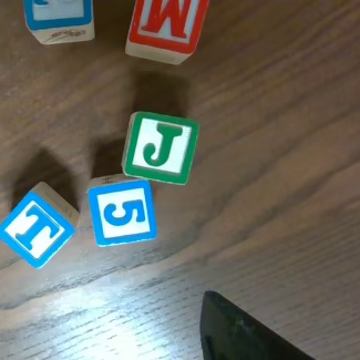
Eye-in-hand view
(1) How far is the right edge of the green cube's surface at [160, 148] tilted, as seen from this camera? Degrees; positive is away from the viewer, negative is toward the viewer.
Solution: 7
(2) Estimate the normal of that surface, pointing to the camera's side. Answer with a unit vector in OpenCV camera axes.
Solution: x=0.18, y=0.13, z=-0.98
